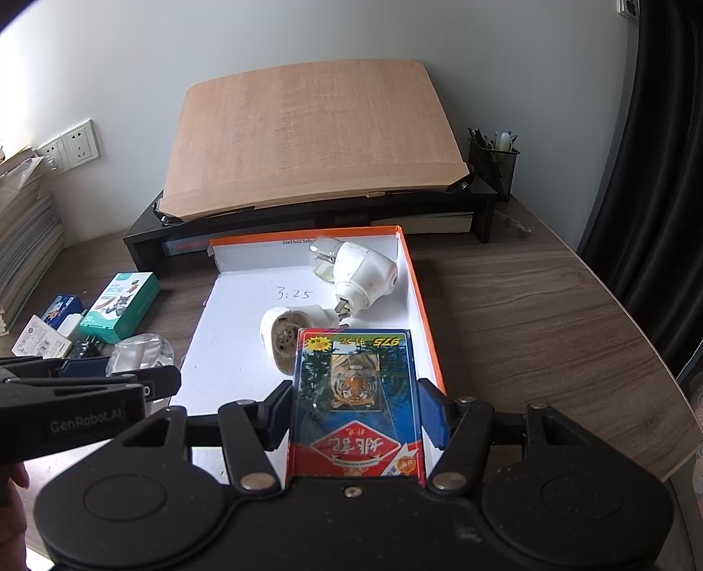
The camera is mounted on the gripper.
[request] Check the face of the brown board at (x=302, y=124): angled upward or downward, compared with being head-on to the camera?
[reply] Up
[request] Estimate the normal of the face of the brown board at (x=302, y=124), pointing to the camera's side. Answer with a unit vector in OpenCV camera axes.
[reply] x=0.03, y=-0.27, z=-0.96
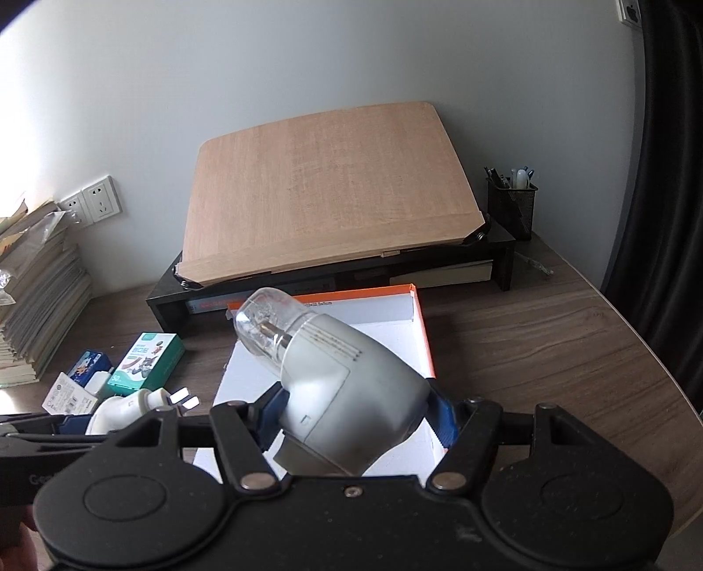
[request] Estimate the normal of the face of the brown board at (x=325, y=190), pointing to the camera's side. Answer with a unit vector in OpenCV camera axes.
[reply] x=-0.08, y=-0.37, z=-0.93
